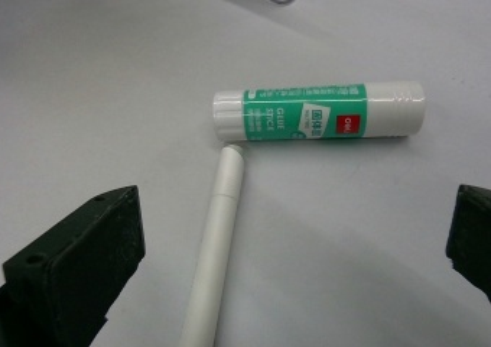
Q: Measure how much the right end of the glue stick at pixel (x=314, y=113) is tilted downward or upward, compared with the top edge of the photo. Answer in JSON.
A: {"direction": "up", "degrees": 2}
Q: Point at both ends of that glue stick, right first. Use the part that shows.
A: (x=424, y=109) and (x=213, y=117)
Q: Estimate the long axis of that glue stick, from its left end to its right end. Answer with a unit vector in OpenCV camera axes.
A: [0.99, -0.02, -0.16]
